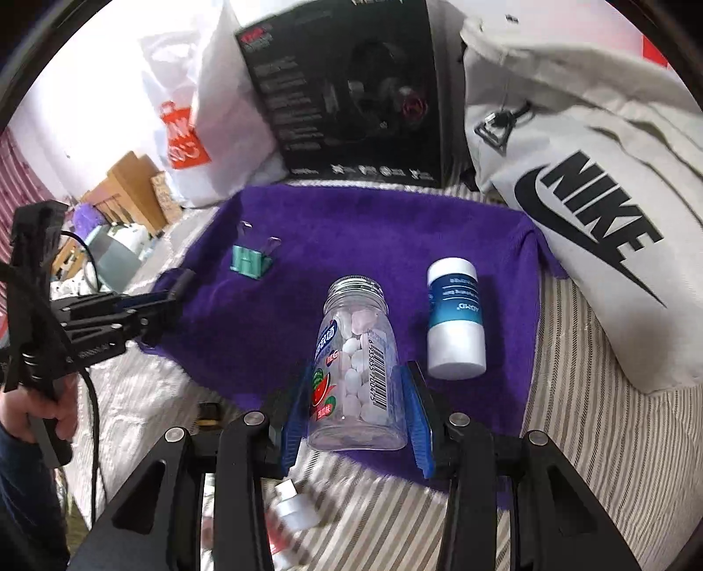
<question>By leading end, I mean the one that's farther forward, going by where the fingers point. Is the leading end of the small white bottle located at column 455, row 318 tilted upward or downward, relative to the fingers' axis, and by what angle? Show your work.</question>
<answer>Ends: upper column 450, row 257; lower column 457, row 379
Axis, lower to upper (right, down, forward): (0.13, -0.83, 0.54)
Fingers: (0.02, -0.21, 0.98)
Result: Upward by 45 degrees</answer>
